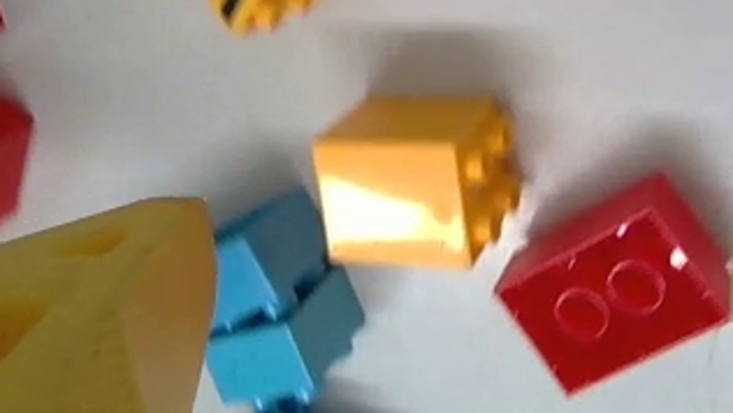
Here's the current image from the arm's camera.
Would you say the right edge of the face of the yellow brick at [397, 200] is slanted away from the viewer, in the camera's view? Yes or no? no
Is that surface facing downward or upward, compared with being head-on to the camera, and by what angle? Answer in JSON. {"direction": "down", "degrees": 27}
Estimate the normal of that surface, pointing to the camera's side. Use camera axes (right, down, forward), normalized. [-0.43, 0.41, -0.80]
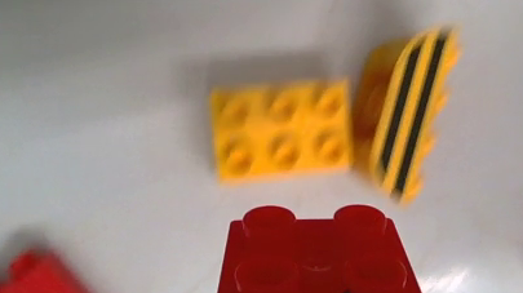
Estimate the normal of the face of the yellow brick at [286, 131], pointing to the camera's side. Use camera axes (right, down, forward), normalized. [0.15, 0.13, -0.98]
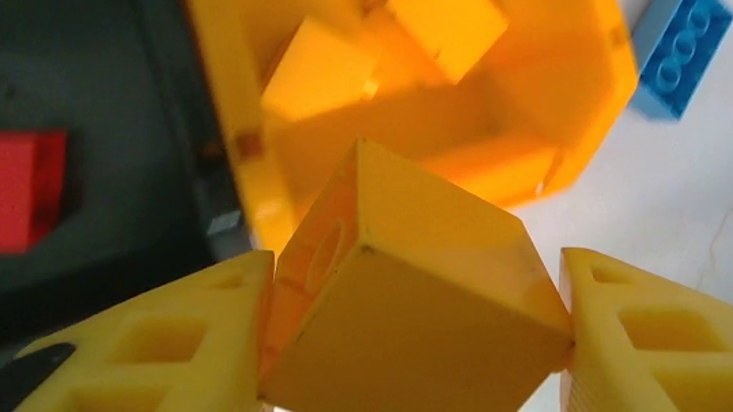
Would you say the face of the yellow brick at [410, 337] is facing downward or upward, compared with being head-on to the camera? down
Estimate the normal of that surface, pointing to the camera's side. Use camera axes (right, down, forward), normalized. [0.02, 0.57, -0.82]
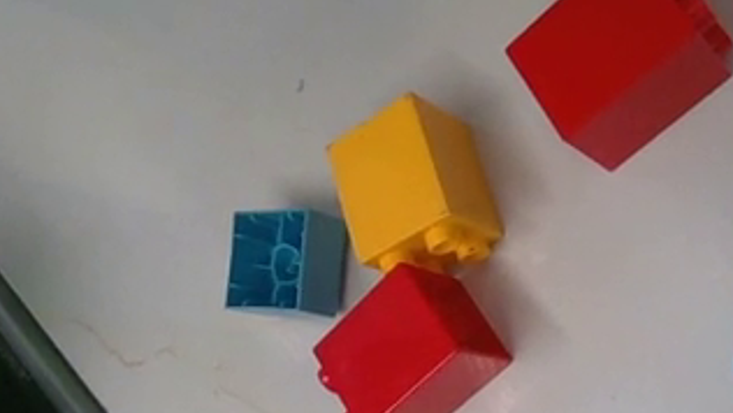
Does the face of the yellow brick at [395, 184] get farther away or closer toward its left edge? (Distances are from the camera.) farther away
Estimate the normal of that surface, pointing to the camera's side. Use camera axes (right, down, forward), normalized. [-0.59, -0.21, -0.78]
